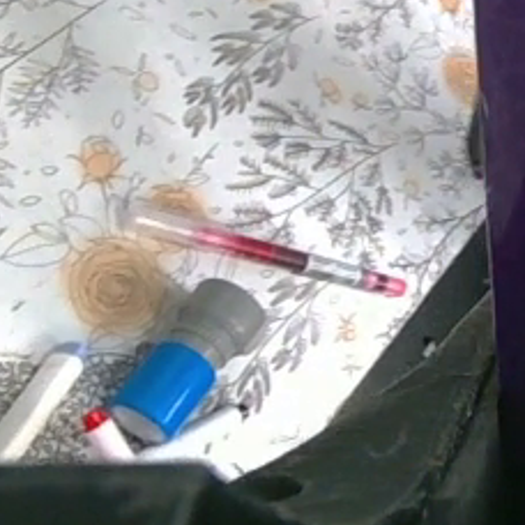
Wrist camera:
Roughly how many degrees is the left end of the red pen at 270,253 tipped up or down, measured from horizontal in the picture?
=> Up by 15°.
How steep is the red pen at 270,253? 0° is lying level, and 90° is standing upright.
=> 1°.
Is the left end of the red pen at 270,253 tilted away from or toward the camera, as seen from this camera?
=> Toward.
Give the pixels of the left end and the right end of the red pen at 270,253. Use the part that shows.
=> 123,213 and 406,291
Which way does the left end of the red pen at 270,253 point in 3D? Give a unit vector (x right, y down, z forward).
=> x=-0.85, y=-0.25, z=-0.46
